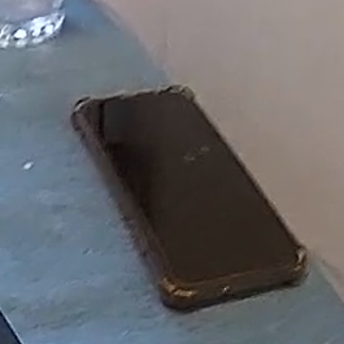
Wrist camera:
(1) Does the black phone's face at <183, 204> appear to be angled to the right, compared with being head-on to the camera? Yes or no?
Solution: yes
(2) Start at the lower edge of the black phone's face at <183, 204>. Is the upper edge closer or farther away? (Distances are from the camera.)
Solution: farther away
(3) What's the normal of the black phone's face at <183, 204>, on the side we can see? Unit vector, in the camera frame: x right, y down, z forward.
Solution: (0.14, -0.79, -0.59)
